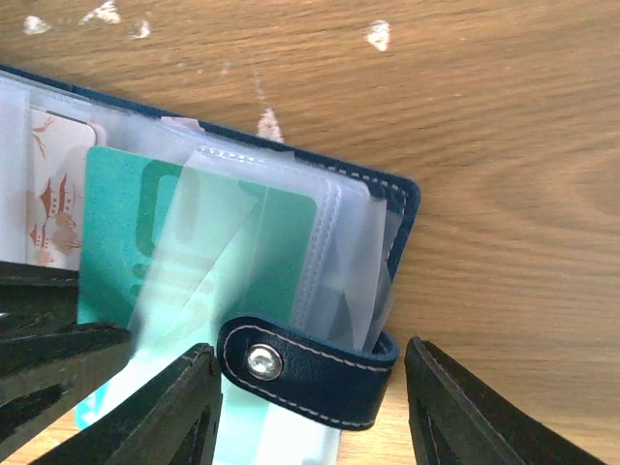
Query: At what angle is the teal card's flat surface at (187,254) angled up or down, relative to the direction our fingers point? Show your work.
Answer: Normal (right, down, forward): x=-0.10, y=0.28, z=-0.96
Fingers: x=0.00, y=-0.44, z=0.90
Result: up by 10 degrees
